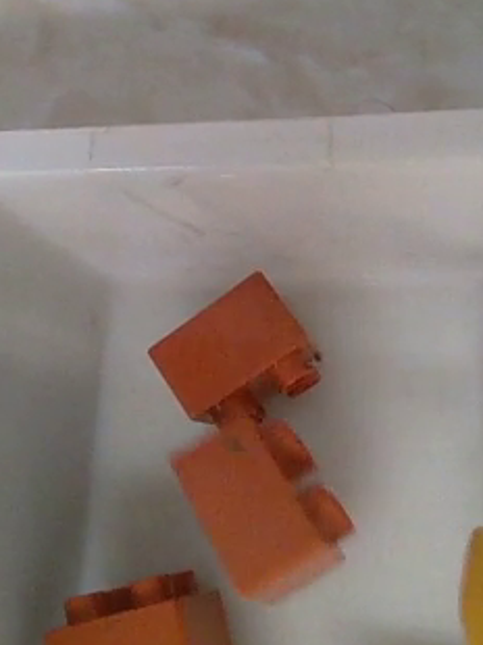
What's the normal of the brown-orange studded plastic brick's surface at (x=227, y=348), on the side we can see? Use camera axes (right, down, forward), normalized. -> (-0.17, -0.17, -0.97)
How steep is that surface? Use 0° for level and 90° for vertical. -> 3 deg
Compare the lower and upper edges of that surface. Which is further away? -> The upper edge
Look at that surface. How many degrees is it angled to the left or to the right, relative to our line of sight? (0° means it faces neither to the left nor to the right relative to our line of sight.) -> To the left by 11 deg
